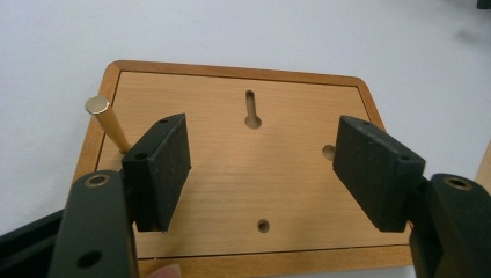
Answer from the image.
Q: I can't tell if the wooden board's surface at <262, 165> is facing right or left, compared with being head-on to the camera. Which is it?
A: right
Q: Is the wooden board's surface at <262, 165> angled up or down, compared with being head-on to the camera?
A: up
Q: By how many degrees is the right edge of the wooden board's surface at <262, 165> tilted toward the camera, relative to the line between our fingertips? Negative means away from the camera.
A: -9
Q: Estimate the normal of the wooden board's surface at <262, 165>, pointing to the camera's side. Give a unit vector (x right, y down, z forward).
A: x=0.15, y=-0.49, z=-0.86
